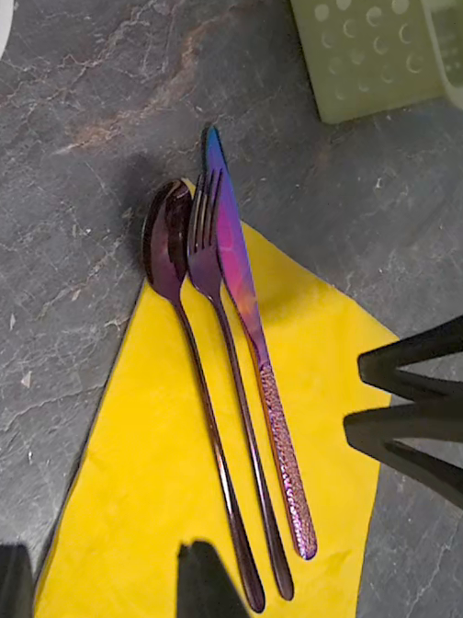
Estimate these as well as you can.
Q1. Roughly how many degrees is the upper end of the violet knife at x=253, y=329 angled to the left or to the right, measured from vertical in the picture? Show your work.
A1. Ends: upper x=205, y=126; lower x=309, y=559
Result: To the left by 14 degrees

